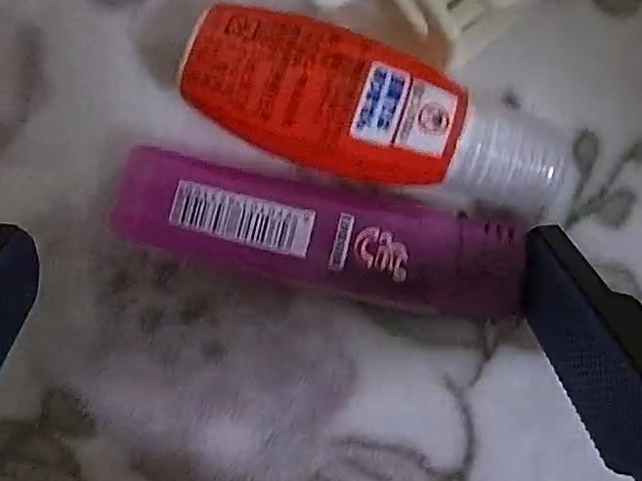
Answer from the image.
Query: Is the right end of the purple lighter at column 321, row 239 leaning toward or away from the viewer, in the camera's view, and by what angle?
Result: Away from the viewer by 3 degrees
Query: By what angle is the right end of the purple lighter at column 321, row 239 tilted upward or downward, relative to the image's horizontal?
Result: Downward by 13 degrees
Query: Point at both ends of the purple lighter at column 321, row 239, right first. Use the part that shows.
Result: column 527, row 280 and column 118, row 186
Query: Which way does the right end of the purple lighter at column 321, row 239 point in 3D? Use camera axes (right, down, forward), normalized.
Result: (0.97, 0.23, 0.04)
